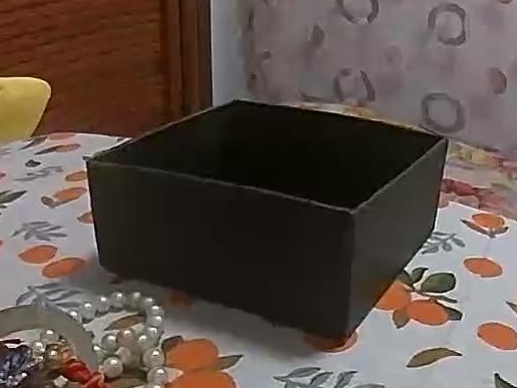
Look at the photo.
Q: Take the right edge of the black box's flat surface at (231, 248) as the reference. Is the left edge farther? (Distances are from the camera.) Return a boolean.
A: True
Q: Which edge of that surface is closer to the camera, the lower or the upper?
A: Upper.
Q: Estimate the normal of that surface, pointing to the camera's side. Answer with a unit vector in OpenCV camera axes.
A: x=-0.50, y=0.34, z=-0.80
